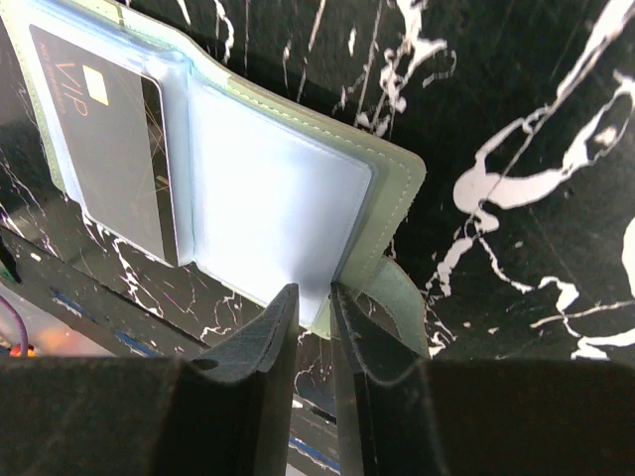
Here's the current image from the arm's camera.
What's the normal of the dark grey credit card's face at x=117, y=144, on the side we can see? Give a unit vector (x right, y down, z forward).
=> (-0.45, 0.58, -0.67)
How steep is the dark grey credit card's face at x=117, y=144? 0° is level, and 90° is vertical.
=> 1°
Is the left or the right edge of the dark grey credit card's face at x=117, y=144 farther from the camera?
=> left
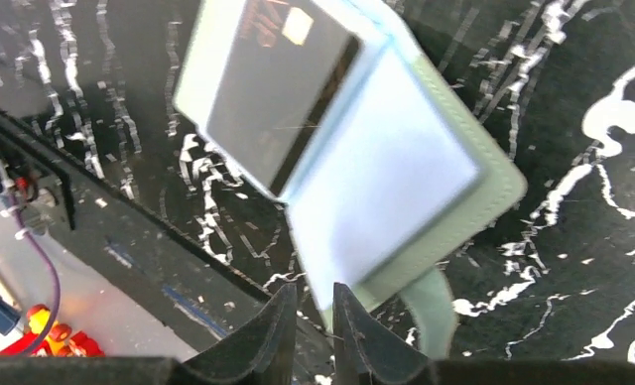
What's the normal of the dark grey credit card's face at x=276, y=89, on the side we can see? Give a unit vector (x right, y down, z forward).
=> (-0.52, 0.36, -0.77)
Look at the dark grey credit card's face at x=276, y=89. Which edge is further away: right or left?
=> left
